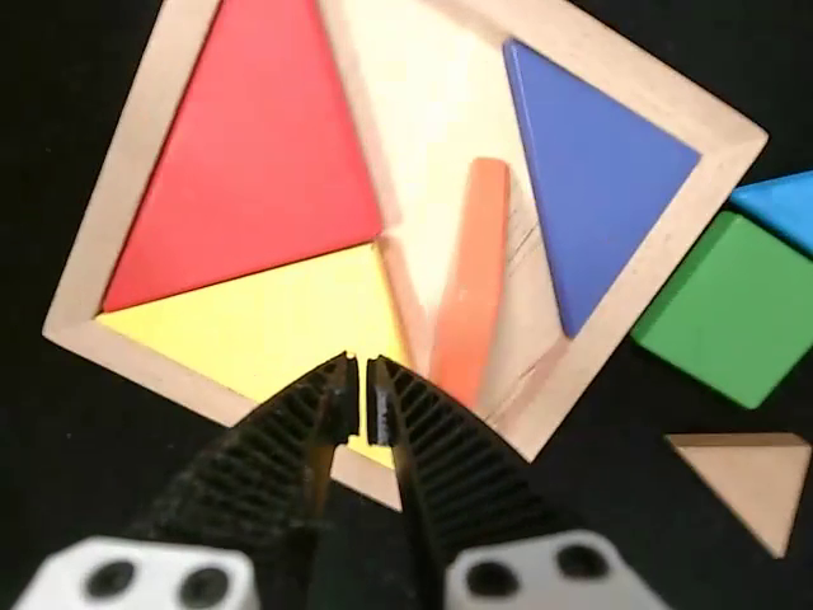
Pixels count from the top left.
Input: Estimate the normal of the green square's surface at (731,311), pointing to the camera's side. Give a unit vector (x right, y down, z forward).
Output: [-0.07, 0.29, -0.96]
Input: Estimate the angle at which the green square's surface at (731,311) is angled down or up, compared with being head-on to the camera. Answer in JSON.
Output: {"direction": "down", "degrees": 19}
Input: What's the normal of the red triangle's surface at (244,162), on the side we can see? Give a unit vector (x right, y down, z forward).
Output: [0.00, 0.30, -0.95]
